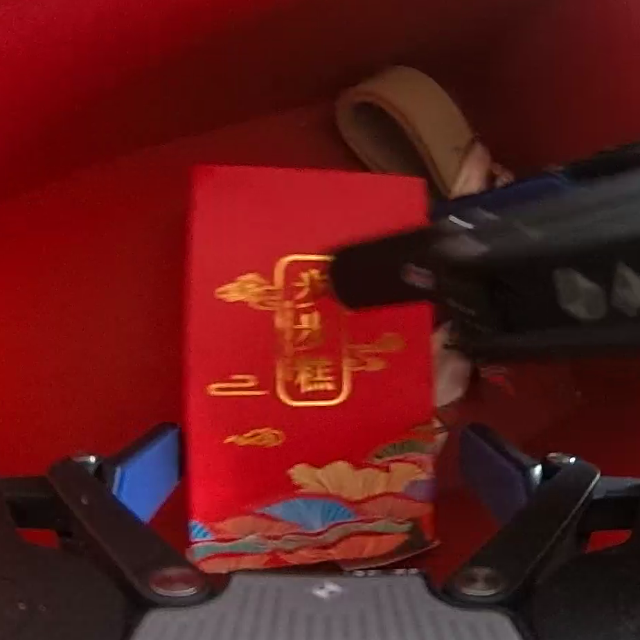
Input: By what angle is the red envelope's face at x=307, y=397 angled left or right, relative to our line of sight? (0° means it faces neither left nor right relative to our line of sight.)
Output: Right by 14°.
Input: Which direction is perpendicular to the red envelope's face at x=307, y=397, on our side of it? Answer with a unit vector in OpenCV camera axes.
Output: (0.26, -0.11, -0.96)
